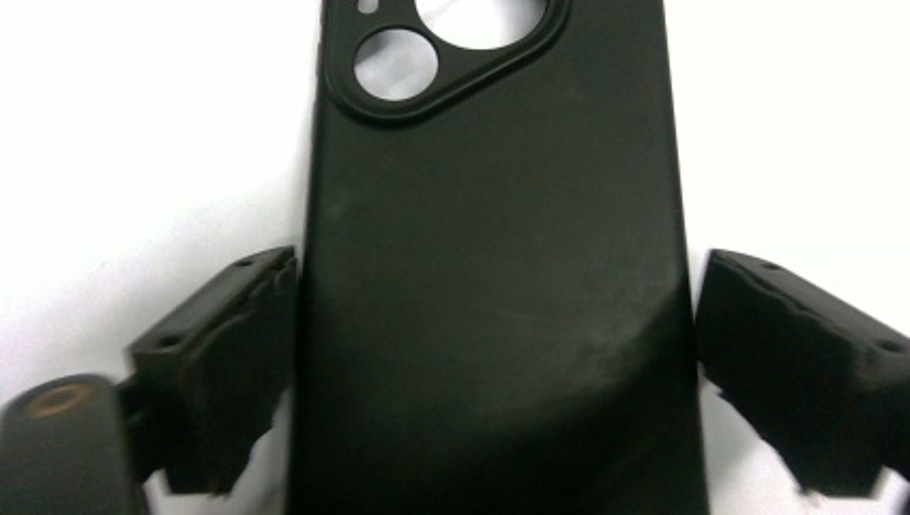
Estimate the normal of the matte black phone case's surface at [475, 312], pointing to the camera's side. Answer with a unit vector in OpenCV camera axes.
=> x=-0.03, y=-0.12, z=-0.99
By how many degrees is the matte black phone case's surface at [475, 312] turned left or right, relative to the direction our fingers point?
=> left by 2 deg
